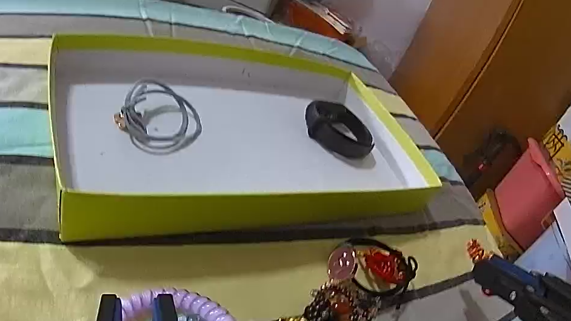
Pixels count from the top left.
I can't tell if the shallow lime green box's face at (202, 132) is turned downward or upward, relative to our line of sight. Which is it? up
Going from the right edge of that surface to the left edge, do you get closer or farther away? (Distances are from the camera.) closer
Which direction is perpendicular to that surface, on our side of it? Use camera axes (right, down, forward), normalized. [0.45, -0.69, -0.57]
